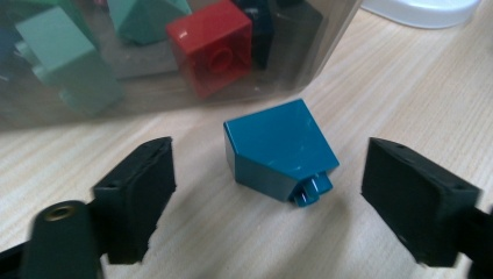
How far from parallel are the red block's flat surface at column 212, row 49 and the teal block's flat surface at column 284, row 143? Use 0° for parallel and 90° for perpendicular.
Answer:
89 degrees
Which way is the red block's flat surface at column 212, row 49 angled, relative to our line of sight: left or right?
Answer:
Right
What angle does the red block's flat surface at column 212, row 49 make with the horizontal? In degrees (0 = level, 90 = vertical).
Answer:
88 degrees
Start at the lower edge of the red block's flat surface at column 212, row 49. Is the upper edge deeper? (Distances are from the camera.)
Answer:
No
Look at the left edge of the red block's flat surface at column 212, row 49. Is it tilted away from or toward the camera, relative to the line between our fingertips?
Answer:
Toward the camera
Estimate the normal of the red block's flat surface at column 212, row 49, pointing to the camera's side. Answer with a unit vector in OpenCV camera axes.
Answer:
x=0.18, y=0.90, z=-0.40
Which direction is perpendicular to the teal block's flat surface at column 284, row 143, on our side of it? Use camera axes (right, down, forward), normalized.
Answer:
x=0.02, y=-0.43, z=-0.90
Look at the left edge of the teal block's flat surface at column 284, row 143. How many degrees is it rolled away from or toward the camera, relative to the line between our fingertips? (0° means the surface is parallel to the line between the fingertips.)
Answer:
Toward the camera by 1 degree
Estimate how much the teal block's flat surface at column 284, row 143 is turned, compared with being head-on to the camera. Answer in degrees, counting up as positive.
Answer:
25
